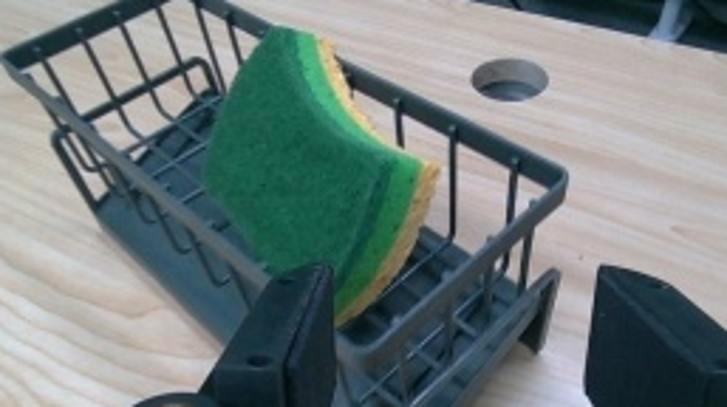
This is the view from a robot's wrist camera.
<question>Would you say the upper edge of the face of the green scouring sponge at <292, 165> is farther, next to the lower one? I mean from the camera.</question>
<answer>Yes.</answer>
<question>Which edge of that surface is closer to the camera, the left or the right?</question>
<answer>The right edge.</answer>
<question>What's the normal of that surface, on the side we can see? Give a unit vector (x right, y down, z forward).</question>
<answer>[-0.69, -0.14, -0.71]</answer>
